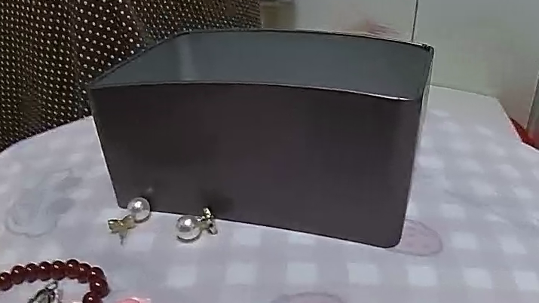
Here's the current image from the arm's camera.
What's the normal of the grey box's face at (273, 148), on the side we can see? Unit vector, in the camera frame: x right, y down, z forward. x=-0.35, y=0.46, z=-0.82
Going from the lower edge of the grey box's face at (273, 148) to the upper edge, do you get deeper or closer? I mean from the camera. Closer
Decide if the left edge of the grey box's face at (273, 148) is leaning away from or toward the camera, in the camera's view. Away from the camera
